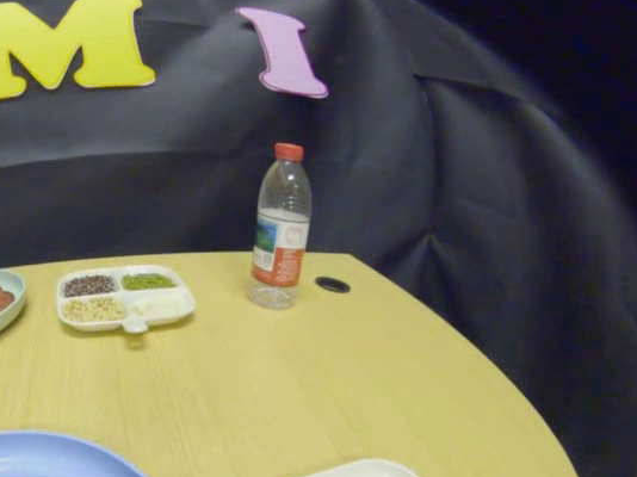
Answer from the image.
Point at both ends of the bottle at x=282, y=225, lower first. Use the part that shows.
x=268, y=307 and x=288, y=143
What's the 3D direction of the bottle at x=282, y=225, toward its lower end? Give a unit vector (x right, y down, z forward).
(-0.19, 0.97, 0.11)
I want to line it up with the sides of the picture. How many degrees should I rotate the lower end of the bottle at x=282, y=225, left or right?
Turn it right by 7°
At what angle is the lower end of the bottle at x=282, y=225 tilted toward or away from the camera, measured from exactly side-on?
Away from the camera by 6°
